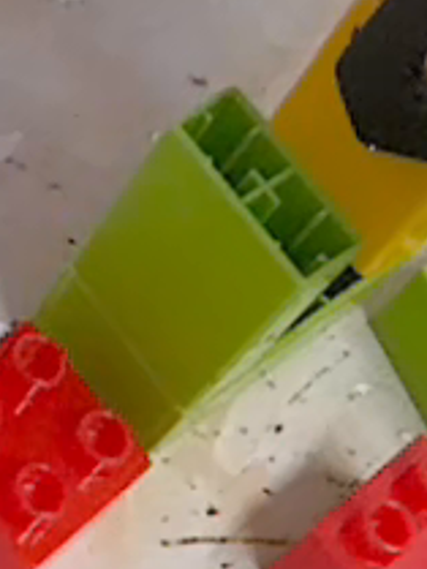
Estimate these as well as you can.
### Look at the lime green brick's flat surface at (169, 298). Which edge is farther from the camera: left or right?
the left edge

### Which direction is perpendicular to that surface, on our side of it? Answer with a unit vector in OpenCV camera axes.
[-0.49, 0.31, -0.81]

